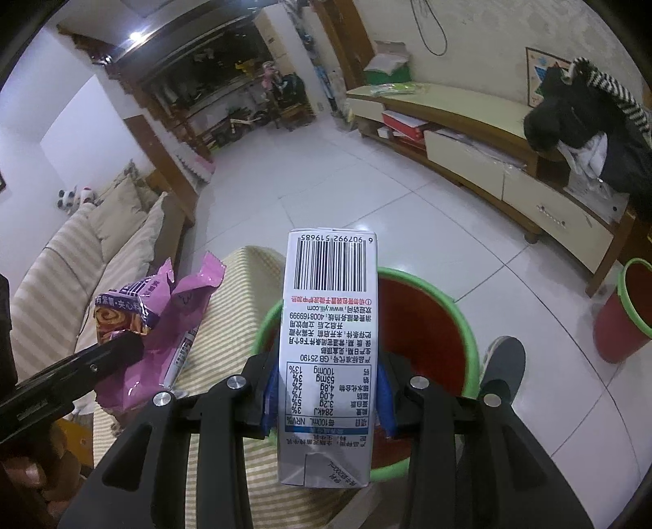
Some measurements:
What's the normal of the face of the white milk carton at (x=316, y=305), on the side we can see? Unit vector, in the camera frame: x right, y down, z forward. [0.01, -0.29, -0.96]
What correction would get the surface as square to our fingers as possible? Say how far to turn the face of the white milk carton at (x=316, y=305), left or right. turn it left by 1 deg
